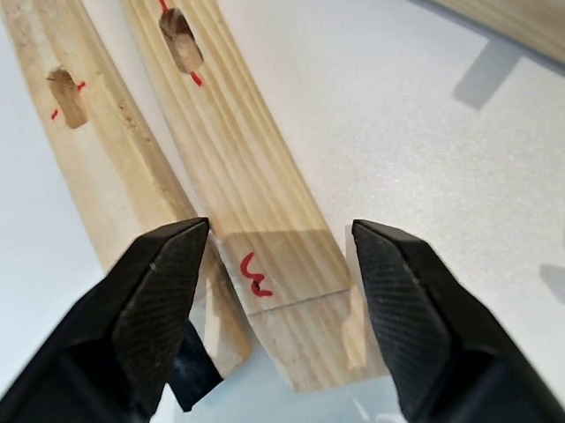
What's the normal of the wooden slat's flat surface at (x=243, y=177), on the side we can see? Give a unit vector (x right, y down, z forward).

(-0.11, -0.14, -0.98)

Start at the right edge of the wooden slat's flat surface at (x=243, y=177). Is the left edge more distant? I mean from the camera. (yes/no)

Yes.

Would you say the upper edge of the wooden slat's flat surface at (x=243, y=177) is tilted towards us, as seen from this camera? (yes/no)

No.

